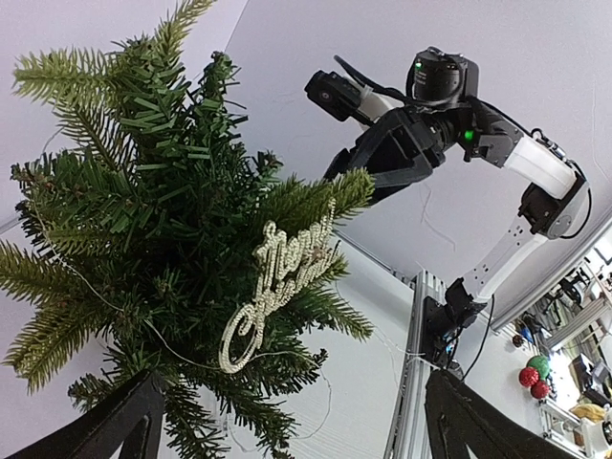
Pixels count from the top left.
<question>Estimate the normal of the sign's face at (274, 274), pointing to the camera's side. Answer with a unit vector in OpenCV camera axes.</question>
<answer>[0.87, 0.29, -0.41]</answer>
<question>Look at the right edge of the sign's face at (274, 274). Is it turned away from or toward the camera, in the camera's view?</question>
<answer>away</answer>
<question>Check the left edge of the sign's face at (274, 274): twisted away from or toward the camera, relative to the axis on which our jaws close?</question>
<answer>toward</answer>
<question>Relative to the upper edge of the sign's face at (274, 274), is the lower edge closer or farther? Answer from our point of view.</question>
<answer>farther</answer>
